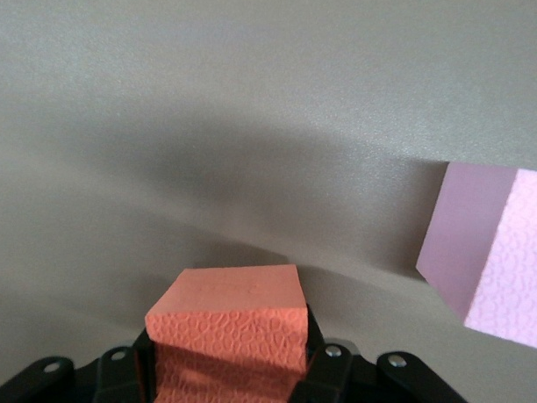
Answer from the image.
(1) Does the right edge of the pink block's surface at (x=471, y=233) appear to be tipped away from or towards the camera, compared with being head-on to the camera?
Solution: Towards the camera.
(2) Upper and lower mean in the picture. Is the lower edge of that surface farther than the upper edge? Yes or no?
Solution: No.
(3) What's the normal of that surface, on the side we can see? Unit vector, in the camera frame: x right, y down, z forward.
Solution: [-0.96, -0.26, 0.08]
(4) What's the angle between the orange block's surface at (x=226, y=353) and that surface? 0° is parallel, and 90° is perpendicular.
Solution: 84°.
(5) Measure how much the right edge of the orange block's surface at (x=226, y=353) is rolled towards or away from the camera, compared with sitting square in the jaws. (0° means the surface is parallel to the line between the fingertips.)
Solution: Towards the camera by 3°.
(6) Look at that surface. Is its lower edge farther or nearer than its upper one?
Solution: Farther.
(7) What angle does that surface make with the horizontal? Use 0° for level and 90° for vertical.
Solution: 5°.
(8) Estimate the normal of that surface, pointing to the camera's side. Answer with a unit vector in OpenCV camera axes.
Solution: [-0.02, 0.13, -0.99]
